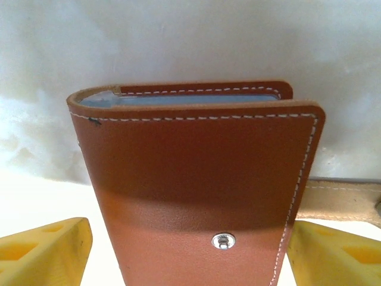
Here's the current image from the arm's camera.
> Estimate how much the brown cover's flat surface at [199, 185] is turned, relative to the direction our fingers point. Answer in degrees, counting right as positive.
-3
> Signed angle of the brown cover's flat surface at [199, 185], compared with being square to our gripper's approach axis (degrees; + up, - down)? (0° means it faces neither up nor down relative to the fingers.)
-4
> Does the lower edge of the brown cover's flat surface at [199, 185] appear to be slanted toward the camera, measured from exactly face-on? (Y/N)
N
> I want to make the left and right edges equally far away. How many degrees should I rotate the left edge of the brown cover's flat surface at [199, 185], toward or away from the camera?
Turn it 1 deg toward the camera
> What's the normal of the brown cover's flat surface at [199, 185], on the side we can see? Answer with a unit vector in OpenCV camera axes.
x=-0.04, y=0.49, z=-0.87
